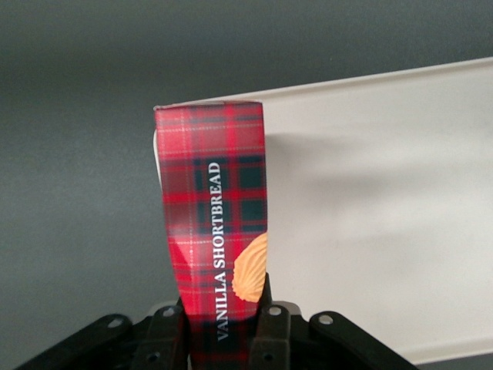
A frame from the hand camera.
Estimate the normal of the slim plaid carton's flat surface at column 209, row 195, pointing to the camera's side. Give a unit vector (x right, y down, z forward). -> x=0.04, y=0.15, z=-0.99
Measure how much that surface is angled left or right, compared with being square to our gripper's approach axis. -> 2 degrees right.
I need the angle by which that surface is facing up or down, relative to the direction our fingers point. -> 0 degrees.
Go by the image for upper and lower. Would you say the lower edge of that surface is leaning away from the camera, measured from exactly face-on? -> Yep.
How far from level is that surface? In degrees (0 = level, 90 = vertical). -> 4 degrees.
